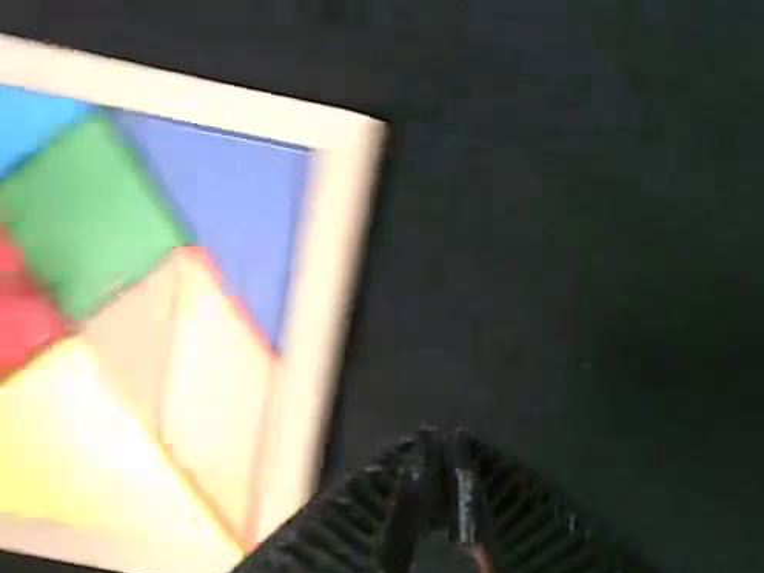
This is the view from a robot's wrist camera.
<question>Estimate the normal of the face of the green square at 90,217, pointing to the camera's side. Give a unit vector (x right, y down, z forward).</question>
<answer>(-0.19, 0.06, -0.98)</answer>
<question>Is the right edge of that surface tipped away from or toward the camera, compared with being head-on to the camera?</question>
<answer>Toward</answer>
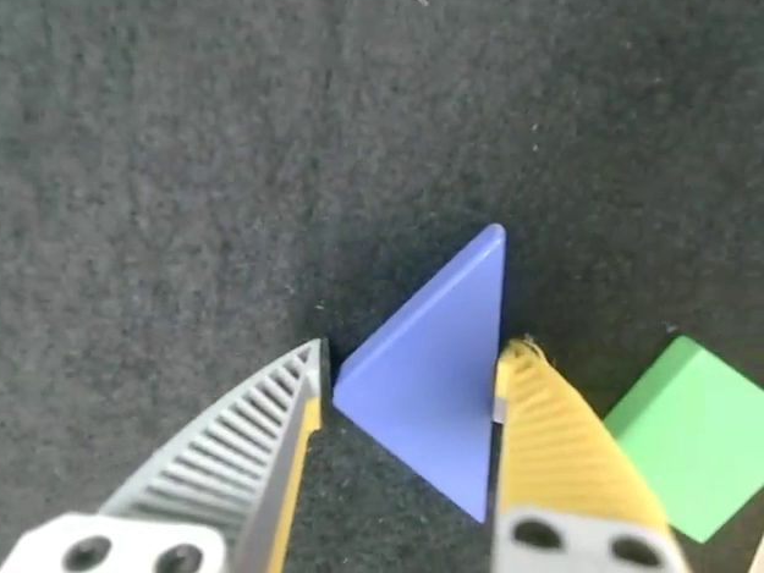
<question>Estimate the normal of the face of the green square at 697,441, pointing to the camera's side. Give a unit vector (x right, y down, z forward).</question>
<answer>(-0.04, 0.33, -0.94)</answer>
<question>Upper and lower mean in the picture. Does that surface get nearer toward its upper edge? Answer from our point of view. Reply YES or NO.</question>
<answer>YES</answer>
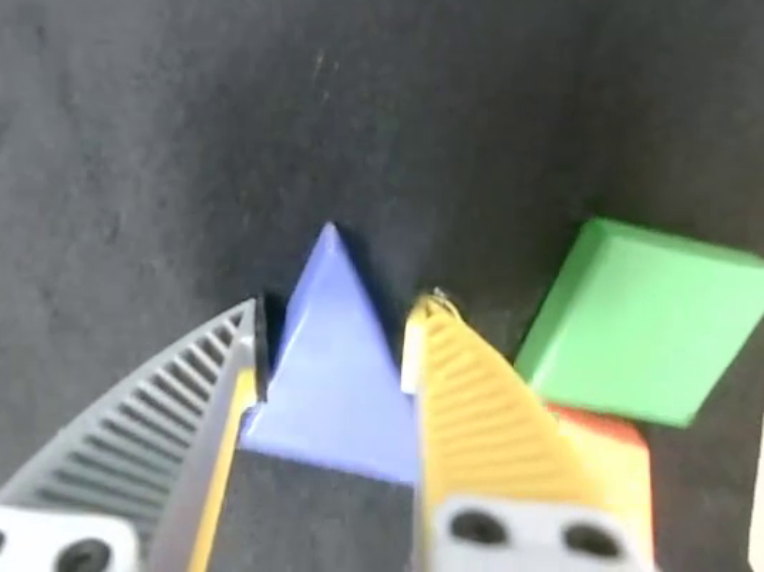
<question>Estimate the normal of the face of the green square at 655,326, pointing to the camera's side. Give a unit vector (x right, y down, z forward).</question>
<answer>(0.11, 0.54, -0.84)</answer>
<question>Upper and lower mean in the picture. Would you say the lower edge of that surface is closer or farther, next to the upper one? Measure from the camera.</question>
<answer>Farther</answer>
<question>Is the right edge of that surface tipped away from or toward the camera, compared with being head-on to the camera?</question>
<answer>Away</answer>
